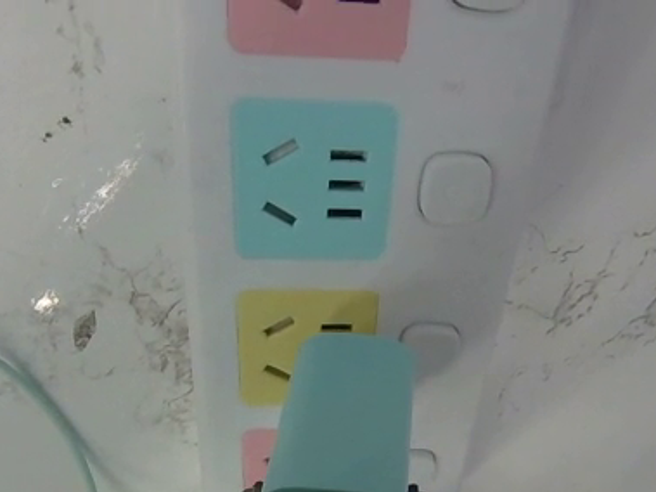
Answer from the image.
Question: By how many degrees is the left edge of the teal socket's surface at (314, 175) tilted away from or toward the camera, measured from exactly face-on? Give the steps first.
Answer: Normal (right, down, forward): (0.11, 0.41, -0.91)
Result: toward the camera by 5°

